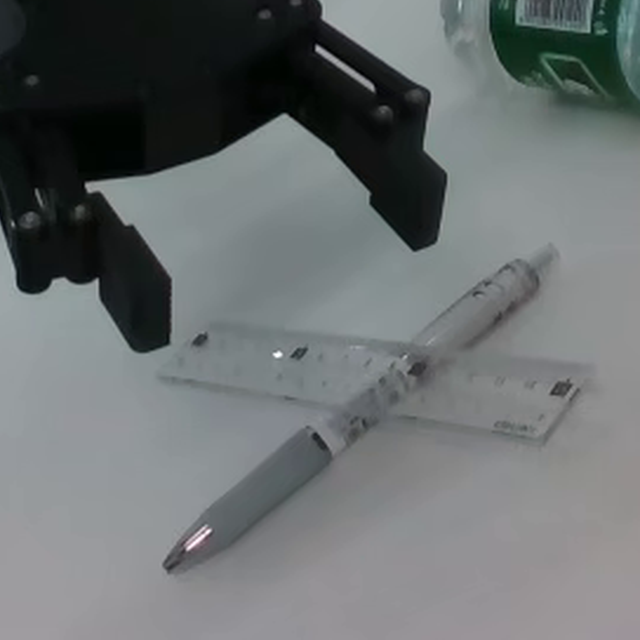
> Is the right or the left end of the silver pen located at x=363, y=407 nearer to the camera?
Left.
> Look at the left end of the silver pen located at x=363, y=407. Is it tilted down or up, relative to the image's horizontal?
Down.
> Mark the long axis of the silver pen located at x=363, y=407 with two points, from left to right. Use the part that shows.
x=167, y=572 and x=554, y=248
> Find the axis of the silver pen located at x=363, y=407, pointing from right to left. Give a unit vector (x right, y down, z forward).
[-0.76, 0.60, -0.26]
